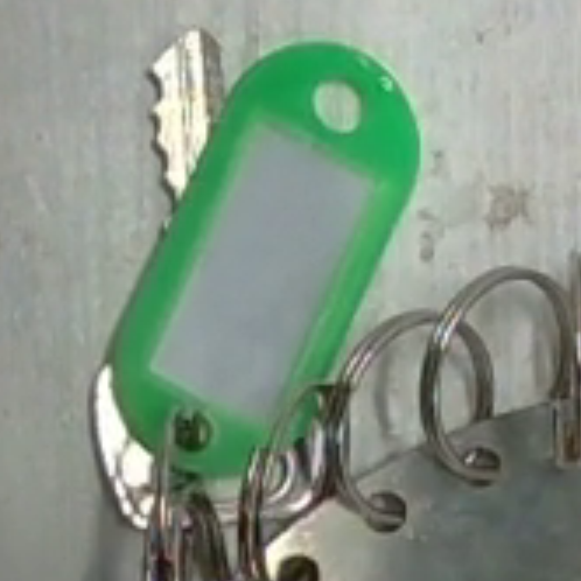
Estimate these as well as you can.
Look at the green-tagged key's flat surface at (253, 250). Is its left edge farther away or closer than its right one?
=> Closer
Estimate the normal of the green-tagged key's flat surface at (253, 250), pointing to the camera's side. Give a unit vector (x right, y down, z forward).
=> [0.19, -0.11, -0.98]
